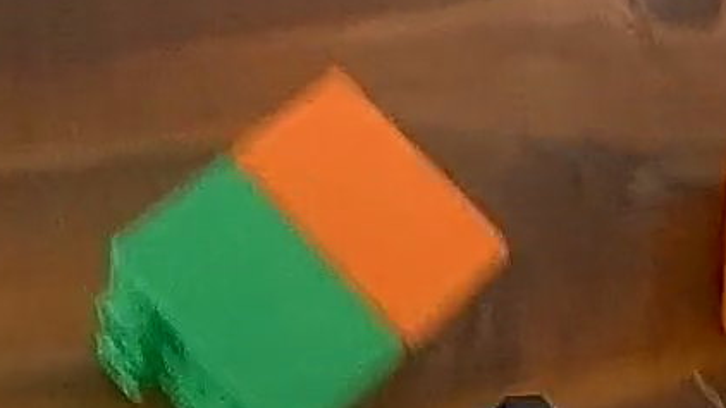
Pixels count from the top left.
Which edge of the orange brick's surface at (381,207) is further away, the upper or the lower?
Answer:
the upper edge
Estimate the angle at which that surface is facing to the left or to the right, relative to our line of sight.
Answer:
15° to the right
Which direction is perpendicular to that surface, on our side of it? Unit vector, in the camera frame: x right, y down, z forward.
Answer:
(0.23, -0.36, -0.90)
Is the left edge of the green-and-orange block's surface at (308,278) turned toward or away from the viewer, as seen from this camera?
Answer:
toward the viewer
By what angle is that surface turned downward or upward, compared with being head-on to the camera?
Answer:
17° upward
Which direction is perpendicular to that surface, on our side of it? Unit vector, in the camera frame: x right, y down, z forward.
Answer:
(0.23, -0.35, -0.91)
